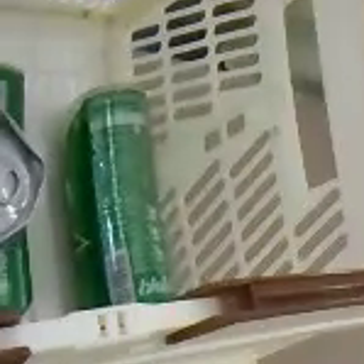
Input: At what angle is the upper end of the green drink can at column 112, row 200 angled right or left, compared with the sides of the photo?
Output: Left by 4 deg
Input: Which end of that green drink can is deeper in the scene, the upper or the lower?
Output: Upper
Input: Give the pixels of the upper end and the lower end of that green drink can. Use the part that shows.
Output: column 107, row 87 and column 123, row 312
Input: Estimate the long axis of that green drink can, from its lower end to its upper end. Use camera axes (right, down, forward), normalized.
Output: [-0.14, -0.94, 0.31]
